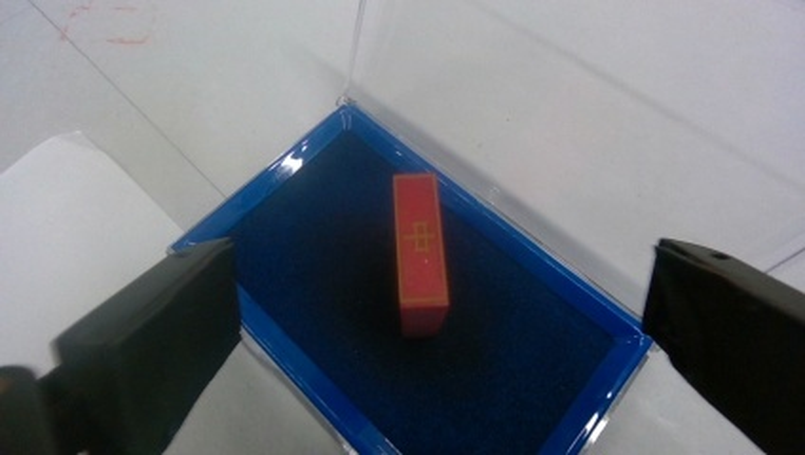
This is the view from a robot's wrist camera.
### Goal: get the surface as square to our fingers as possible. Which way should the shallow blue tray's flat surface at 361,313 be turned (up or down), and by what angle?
turn it down by 42 deg

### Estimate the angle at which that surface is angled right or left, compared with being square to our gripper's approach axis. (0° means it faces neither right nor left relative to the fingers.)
left by 1 deg

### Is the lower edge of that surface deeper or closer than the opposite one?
closer

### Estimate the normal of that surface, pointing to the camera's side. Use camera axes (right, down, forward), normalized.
x=0.00, y=-0.41, z=-0.91

